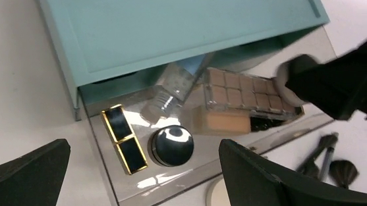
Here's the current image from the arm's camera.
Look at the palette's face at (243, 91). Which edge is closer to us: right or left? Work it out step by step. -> Normal (right, down, forward): x=0.40, y=-0.45, z=-0.80
Result: The left edge
